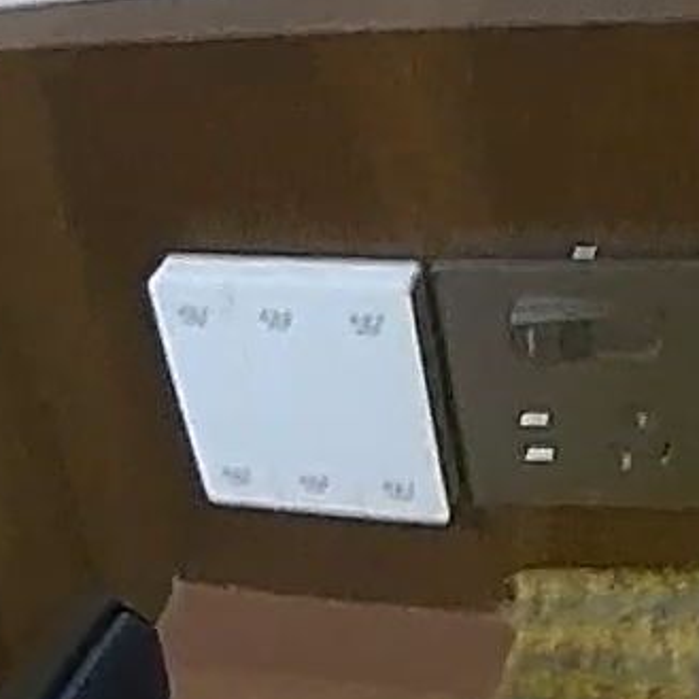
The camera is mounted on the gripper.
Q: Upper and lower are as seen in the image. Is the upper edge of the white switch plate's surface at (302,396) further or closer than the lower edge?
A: closer
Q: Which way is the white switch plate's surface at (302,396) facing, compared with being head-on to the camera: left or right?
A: left
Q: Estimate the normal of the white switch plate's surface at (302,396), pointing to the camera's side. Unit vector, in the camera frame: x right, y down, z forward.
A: (-0.34, 0.53, -0.78)
